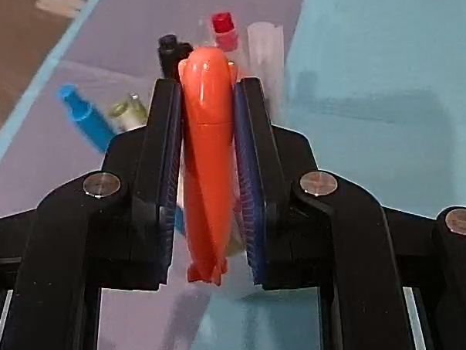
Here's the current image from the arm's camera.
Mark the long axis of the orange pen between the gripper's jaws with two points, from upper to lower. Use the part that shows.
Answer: (208, 47) and (209, 284)
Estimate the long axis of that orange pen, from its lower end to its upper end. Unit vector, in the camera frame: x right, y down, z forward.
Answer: x=0.00, y=-0.94, z=-0.33
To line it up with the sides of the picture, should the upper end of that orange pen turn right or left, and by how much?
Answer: 0°
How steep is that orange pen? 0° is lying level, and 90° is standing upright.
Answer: 41°
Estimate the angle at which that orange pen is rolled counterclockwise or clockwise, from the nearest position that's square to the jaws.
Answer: counterclockwise by 1°
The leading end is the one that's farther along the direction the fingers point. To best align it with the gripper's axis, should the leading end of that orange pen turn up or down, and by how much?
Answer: turn it down by 70°
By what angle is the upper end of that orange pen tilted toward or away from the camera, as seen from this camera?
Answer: toward by 19°
